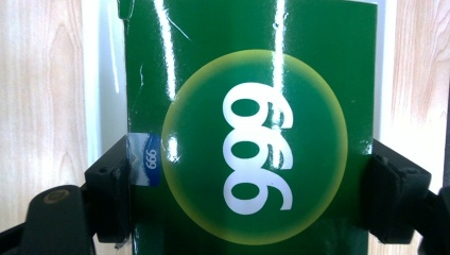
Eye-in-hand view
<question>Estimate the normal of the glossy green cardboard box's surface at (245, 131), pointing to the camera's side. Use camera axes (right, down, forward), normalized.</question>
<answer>(0.05, 0.10, -0.99)</answer>
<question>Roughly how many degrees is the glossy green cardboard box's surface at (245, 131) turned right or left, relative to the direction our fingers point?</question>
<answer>right by 3°</answer>
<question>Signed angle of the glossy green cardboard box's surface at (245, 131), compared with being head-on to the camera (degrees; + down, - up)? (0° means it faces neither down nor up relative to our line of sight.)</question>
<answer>7</answer>
